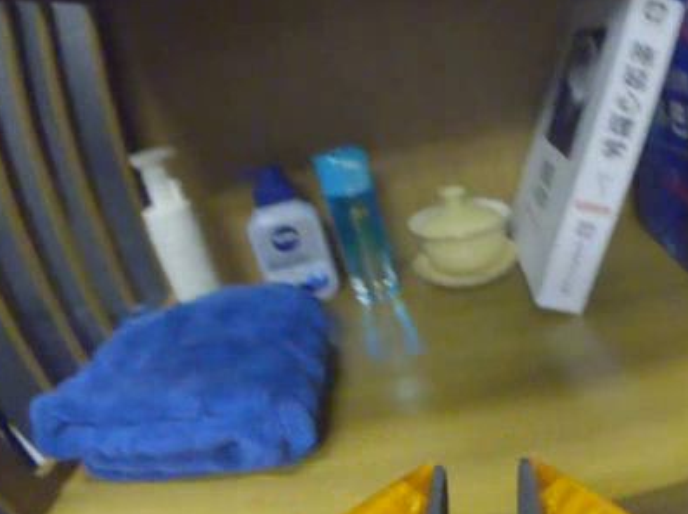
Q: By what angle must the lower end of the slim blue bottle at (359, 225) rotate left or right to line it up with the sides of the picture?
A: Turn it 16° left
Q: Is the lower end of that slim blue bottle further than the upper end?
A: Yes
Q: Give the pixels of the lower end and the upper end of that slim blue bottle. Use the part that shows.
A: (382, 303) and (338, 148)
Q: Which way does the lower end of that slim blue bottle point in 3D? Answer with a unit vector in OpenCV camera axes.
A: (0.24, 0.88, 0.41)
